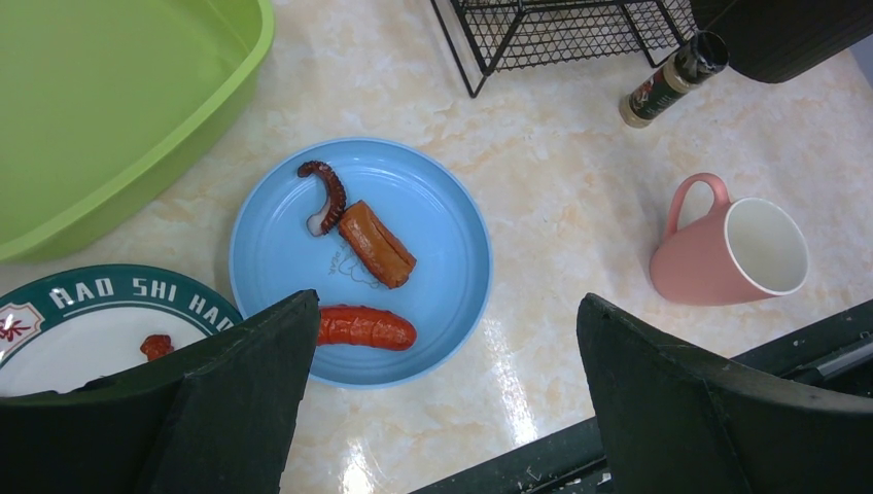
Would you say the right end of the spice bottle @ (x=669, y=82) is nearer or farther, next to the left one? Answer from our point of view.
nearer

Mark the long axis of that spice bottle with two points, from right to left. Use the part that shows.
(x=721, y=39) and (x=624, y=121)

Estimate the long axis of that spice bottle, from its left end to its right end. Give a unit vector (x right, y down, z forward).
(0.27, -0.29, -0.92)

